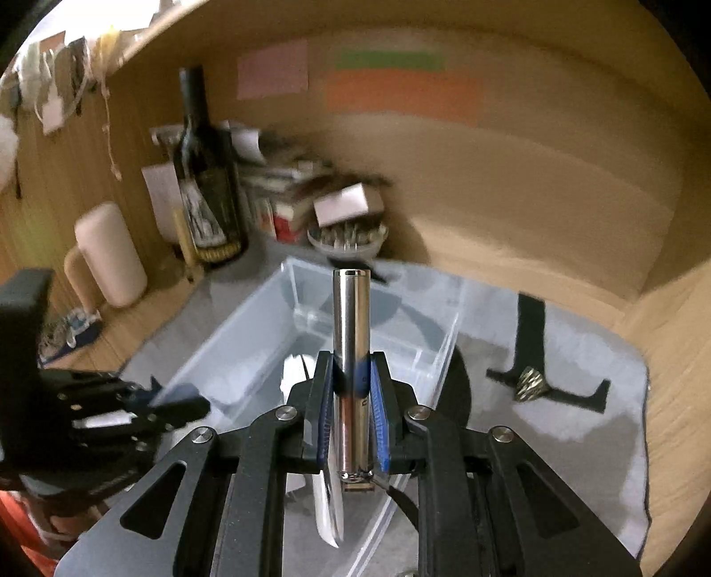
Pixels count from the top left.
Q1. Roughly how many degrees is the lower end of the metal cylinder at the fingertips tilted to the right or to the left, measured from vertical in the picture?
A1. 0 degrees

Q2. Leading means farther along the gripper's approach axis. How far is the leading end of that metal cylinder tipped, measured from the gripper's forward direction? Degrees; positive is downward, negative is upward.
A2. -73

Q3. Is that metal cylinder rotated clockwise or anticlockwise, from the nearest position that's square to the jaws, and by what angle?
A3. anticlockwise by 1 degree

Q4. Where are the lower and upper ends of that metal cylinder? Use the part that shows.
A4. (352, 481) and (351, 269)

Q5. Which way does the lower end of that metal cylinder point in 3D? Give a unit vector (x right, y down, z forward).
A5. [0.01, 1.00, -0.06]

